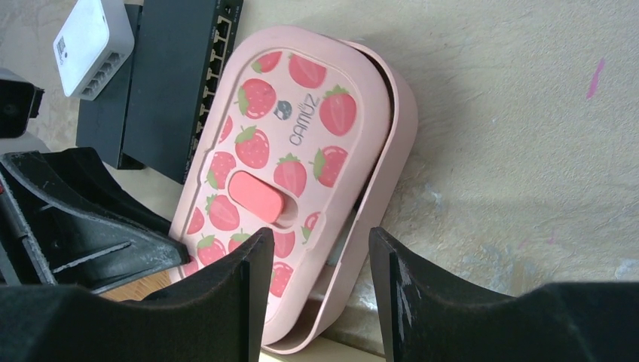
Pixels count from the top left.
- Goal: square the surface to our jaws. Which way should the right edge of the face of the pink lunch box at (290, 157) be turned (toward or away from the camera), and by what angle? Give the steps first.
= Normal (right, down, forward): x=-0.51, y=0.05, z=-0.86
Line between the fingertips: x=1.00, y=0.00, z=-0.01
Result: Turn it 30° away from the camera.
